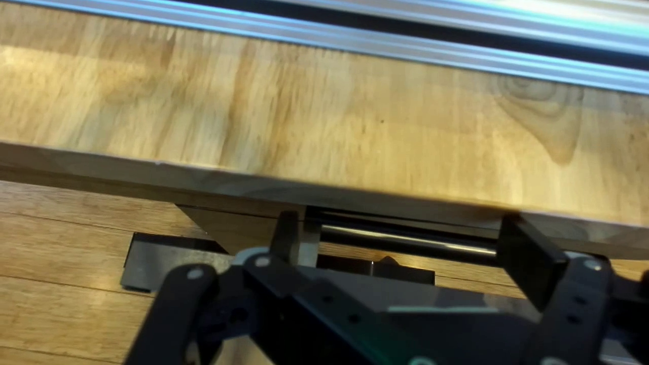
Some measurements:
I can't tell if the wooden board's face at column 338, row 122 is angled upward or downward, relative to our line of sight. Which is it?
Upward
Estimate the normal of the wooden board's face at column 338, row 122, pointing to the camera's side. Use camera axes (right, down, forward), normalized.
(0.05, -0.34, -0.94)
